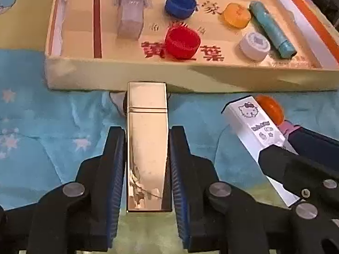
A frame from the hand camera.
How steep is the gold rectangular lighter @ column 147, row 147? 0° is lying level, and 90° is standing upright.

15°

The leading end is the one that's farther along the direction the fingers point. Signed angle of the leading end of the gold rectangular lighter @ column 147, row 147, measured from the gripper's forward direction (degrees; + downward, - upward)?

-45

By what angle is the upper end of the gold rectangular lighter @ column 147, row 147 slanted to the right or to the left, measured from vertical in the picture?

2° right

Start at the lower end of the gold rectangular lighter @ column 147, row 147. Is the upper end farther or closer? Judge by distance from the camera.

farther

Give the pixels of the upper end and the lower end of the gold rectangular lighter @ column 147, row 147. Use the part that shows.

column 150, row 82 and column 144, row 212

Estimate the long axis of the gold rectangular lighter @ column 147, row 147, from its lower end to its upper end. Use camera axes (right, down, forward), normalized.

[0.01, -0.96, 0.29]

